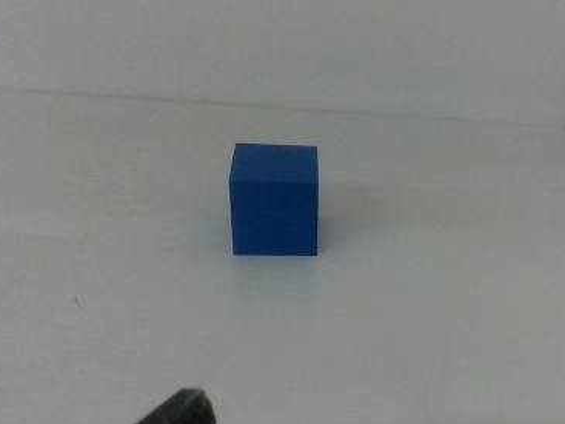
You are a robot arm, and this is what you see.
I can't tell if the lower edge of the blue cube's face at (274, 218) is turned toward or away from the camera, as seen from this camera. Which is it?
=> away
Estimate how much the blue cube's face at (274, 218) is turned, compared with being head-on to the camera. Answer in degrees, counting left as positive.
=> 3
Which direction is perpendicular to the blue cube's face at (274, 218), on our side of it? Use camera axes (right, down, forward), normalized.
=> x=-0.04, y=0.51, z=-0.86
